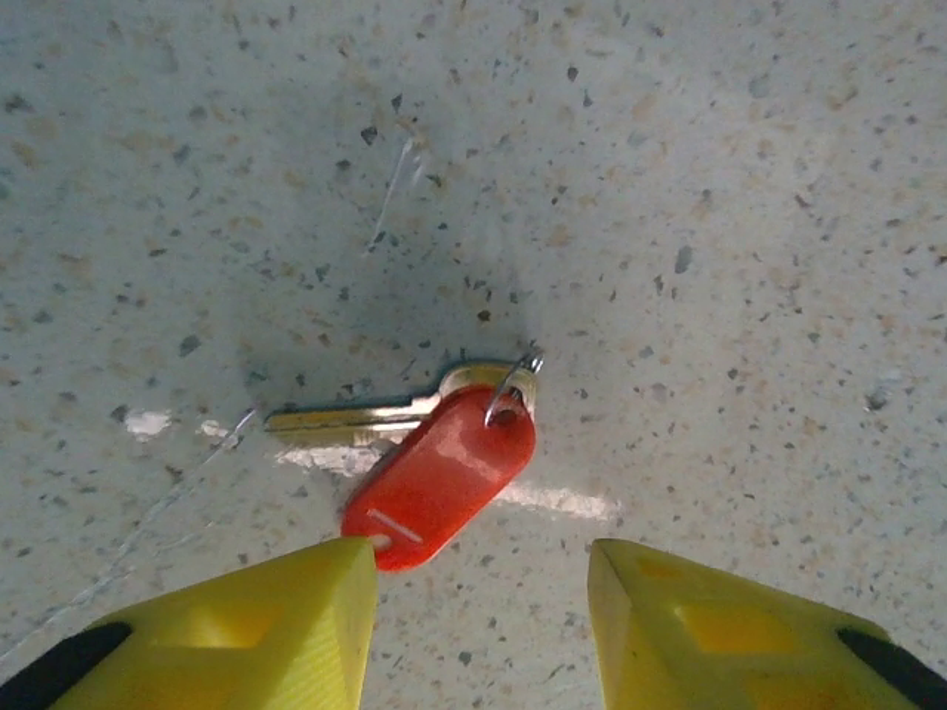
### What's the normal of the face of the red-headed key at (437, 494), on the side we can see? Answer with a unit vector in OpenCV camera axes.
[0.10, 0.37, -0.92]

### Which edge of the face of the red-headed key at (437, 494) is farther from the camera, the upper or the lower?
lower

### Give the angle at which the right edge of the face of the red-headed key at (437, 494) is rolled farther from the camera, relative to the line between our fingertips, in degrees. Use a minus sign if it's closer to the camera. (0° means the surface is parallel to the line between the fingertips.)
7

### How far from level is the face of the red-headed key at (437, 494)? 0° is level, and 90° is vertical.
4°

